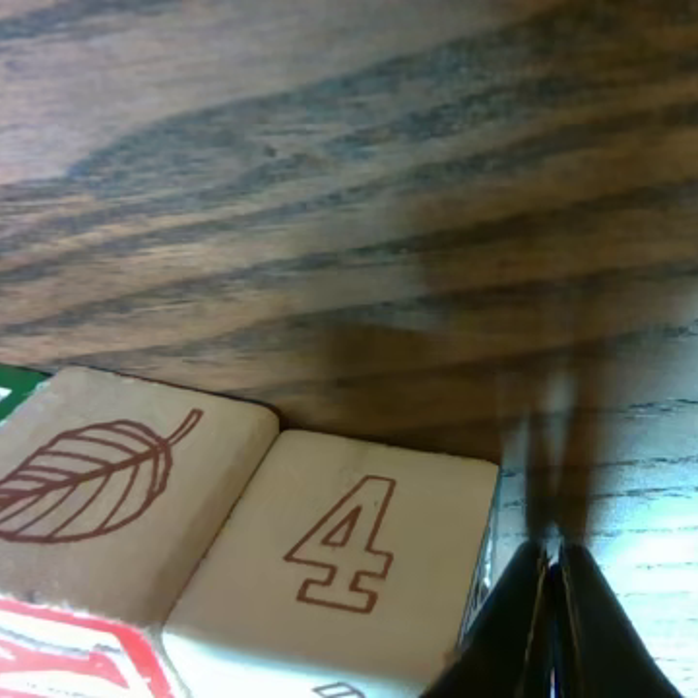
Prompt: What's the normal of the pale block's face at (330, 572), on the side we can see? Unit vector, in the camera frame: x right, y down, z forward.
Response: [-0.11, -0.72, -0.69]

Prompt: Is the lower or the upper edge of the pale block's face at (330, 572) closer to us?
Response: lower

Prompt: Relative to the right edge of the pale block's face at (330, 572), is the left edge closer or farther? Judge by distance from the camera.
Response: farther

